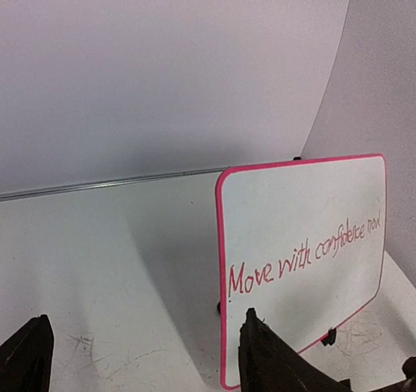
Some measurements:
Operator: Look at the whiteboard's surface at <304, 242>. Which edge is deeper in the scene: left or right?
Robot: Right
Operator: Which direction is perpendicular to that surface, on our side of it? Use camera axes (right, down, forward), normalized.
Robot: [0.51, 0.06, -0.86]
